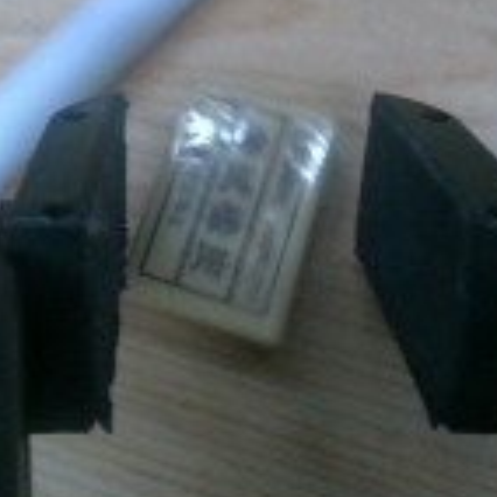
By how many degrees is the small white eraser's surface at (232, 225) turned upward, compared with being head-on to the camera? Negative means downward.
12
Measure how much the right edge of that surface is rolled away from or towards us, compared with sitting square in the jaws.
Towards by 6 degrees
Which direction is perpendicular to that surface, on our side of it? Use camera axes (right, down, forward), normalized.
[0.00, -0.18, -0.98]
